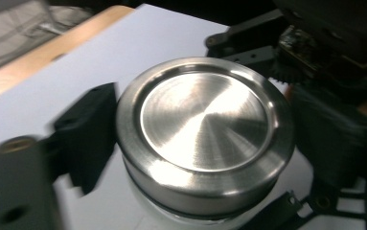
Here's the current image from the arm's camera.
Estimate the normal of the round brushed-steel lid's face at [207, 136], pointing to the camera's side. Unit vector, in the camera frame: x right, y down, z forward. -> [-0.03, -0.54, -0.84]
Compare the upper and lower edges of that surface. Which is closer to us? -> Lower
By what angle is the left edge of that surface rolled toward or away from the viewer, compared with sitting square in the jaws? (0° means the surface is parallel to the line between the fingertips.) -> 0 deg
